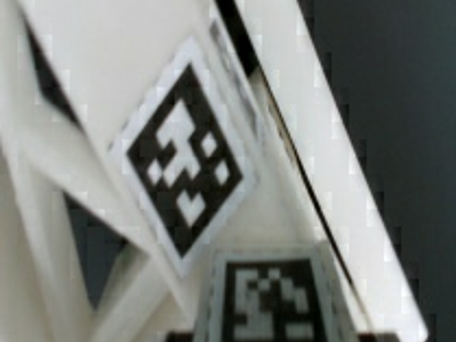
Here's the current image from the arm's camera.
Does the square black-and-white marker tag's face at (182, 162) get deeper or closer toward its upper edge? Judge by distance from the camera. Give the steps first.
Normal (right, down, forward): x=-0.02, y=0.32, z=-0.95
Result: closer
